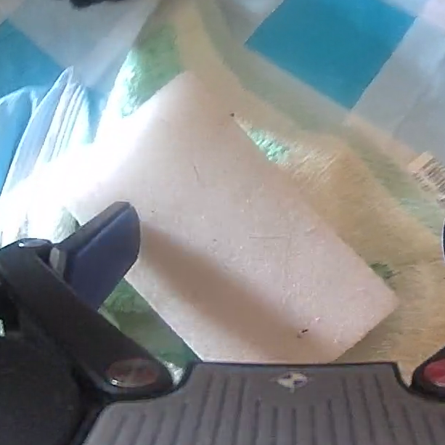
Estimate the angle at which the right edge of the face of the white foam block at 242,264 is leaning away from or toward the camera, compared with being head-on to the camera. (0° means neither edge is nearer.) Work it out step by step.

Normal (right, down, forward): (-0.10, 0.04, -0.99)
Result: toward the camera by 4°

